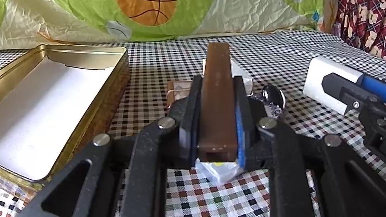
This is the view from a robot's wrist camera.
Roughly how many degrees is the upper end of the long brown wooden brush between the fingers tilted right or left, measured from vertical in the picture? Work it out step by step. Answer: Ends: upper x=219, y=42; lower x=215, y=162
Result: 2° right
